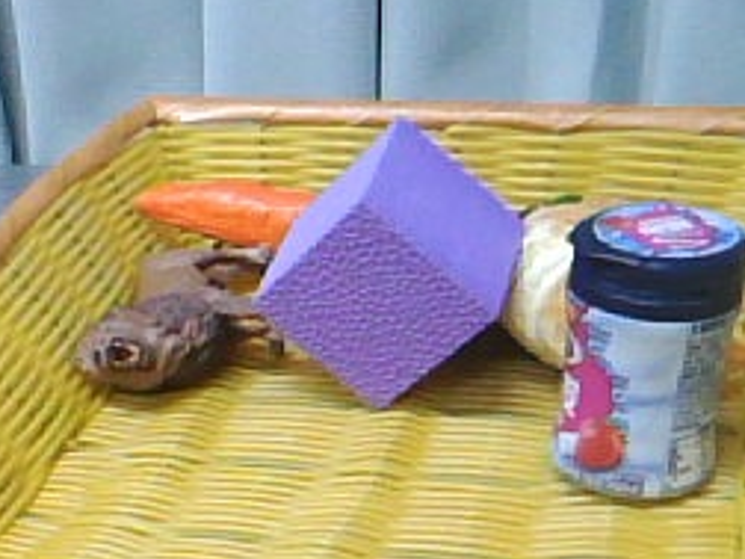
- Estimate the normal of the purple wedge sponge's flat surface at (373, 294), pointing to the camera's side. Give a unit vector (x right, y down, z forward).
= x=-0.13, y=0.54, z=-0.83
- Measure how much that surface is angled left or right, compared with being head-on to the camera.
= 9° left
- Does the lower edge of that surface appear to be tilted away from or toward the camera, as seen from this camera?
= away
